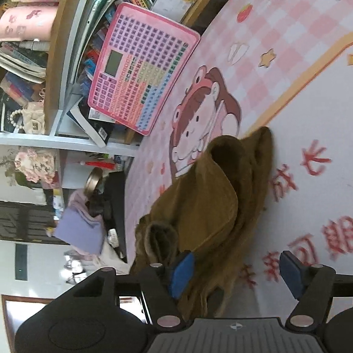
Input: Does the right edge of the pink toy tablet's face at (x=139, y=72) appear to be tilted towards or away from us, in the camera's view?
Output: Towards
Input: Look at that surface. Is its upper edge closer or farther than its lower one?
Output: Closer
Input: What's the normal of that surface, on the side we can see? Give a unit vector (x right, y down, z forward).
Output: (-0.29, 0.67, -0.69)
